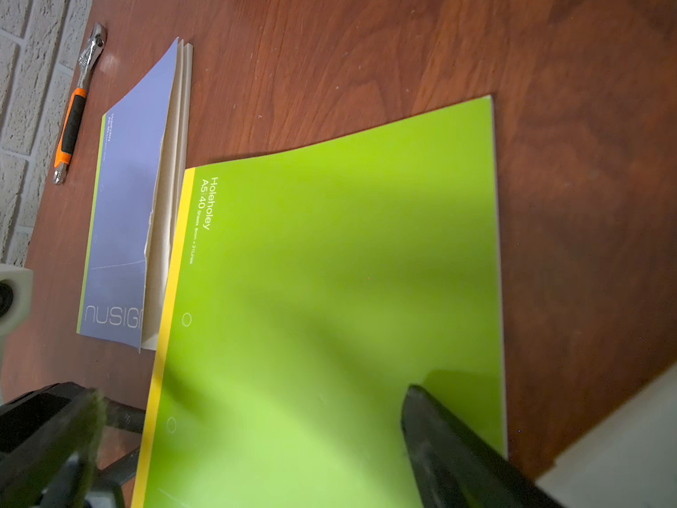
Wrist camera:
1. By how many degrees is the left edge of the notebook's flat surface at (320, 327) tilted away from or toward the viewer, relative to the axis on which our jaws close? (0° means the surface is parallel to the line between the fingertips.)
39 degrees away
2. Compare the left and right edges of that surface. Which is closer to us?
Right
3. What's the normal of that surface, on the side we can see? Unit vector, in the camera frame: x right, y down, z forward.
x=-0.41, y=-0.14, z=-0.90
